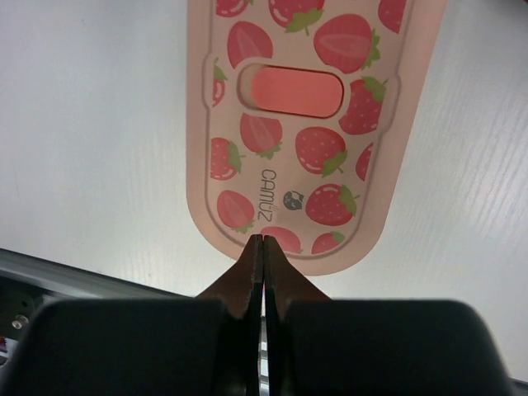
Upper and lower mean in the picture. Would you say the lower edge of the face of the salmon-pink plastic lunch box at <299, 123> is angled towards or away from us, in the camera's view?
away from us
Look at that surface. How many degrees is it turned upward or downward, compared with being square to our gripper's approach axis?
27 degrees upward
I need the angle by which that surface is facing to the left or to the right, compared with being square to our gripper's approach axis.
12 degrees to the left
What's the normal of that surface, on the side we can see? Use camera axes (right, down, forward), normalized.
(-0.20, 0.38, -0.90)
